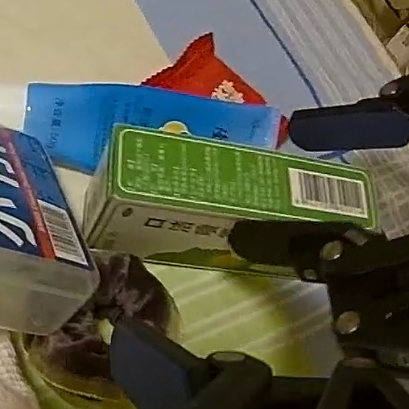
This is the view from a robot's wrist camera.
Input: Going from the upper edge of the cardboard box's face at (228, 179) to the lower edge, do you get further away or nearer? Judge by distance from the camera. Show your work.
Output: Normal (right, down, forward): x=0.36, y=-0.35, z=-0.86
Result: Nearer.
